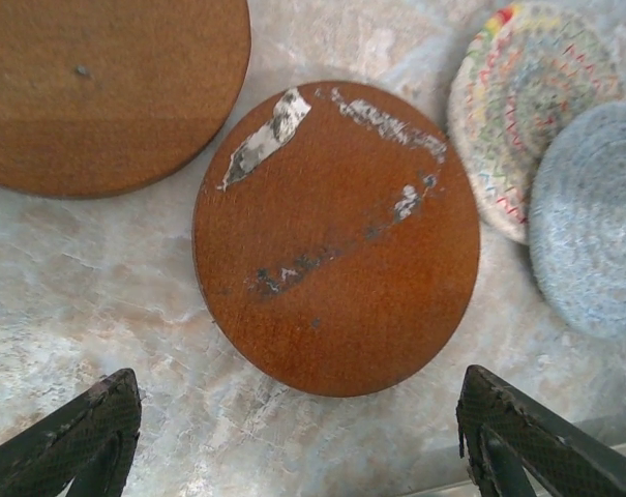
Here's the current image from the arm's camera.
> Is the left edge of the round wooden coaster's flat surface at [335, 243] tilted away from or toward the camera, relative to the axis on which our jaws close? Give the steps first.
Normal (right, down, forward): [0.36, -0.04, -0.93]
Line between the fingertips: [1.00, -0.01, 0.04]
Result: toward
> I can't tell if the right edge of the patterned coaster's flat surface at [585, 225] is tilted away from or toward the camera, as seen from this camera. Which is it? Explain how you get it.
Normal (right, down, forward): [0.37, 0.03, -0.93]
Result: away
